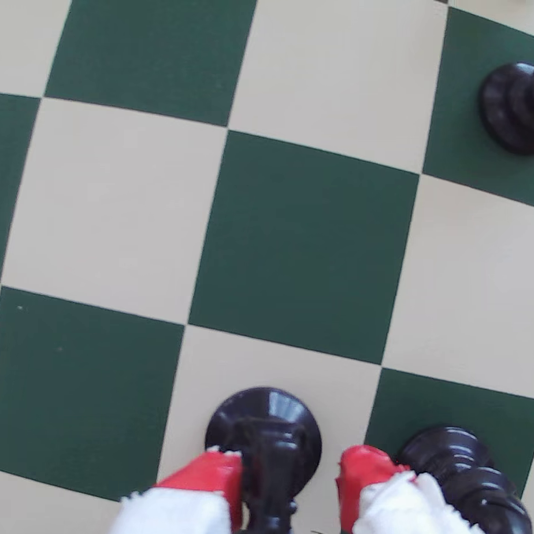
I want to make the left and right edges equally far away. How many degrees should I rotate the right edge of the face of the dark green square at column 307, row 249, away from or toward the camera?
turn it toward the camera by 6°
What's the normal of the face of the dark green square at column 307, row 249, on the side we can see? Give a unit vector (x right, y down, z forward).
[0.05, 0.01, -1.00]
